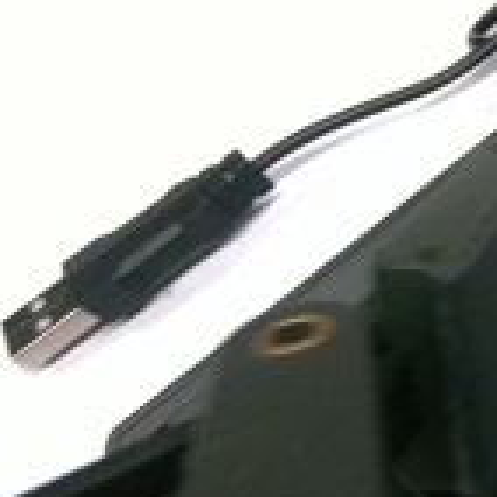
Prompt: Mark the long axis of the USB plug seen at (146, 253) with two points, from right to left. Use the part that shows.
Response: (254, 168) and (13, 356)

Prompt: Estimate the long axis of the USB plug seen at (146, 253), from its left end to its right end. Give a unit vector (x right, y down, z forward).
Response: x=0.72, y=-0.69, z=-0.09

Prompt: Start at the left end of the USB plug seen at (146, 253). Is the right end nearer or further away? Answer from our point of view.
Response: Nearer.

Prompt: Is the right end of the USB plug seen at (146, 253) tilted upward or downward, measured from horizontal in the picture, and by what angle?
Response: 38° up.

